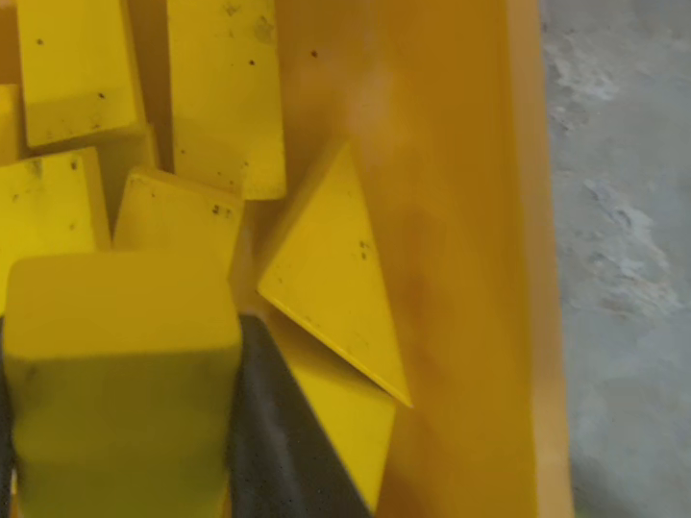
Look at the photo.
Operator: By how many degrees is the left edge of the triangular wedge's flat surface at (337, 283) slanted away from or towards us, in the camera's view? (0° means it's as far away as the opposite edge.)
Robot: 7 degrees towards.
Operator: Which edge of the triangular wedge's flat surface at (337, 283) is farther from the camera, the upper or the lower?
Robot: Lower.
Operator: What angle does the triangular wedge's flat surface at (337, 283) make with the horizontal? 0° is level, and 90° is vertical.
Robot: 2 degrees.
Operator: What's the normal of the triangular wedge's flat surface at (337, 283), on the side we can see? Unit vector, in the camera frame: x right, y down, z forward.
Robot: (0.13, 0.25, -0.96)
